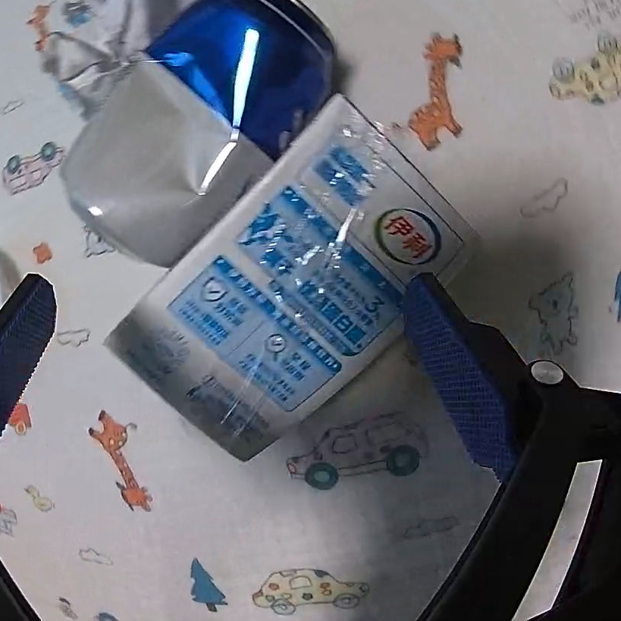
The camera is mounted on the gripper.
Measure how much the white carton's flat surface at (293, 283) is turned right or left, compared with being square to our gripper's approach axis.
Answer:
Left by 7 deg
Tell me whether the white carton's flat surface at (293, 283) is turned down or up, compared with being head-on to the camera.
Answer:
Down
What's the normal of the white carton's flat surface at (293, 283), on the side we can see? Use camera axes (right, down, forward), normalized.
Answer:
[0.06, 0.29, -0.95]
